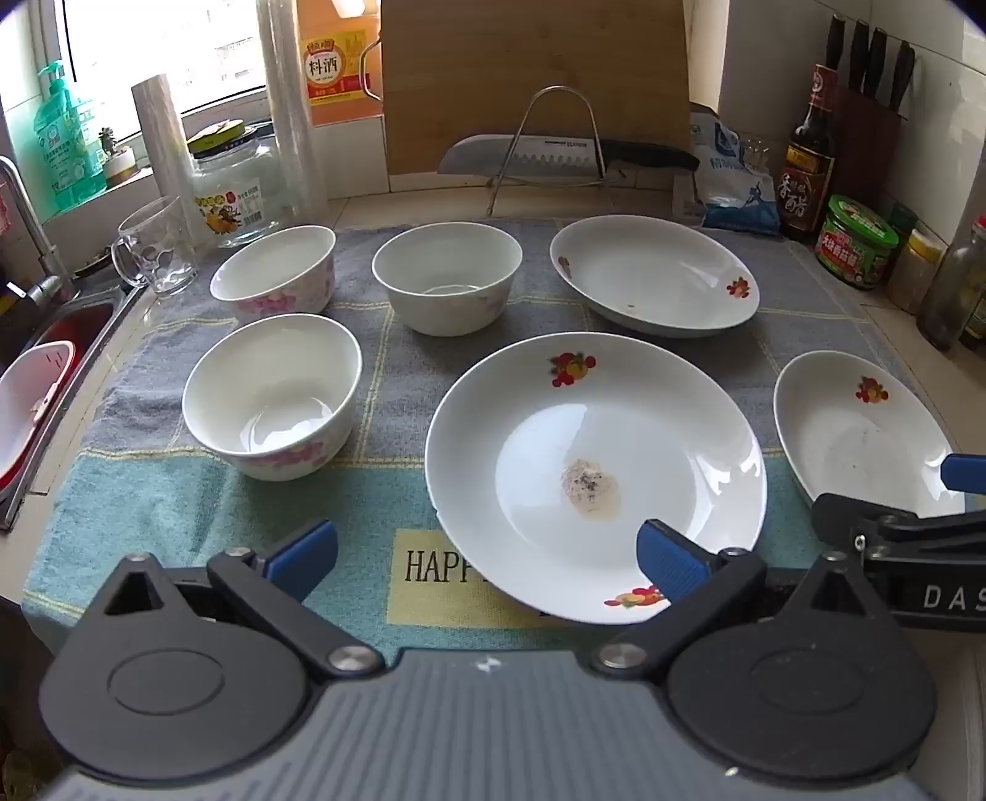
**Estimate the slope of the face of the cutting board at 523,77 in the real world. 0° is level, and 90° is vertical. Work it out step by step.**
Normal (right, down, forward): x=0.10, y=0.47, z=-0.88
Up: x=-0.01, y=-0.68, z=-0.74
Result: 71 degrees.

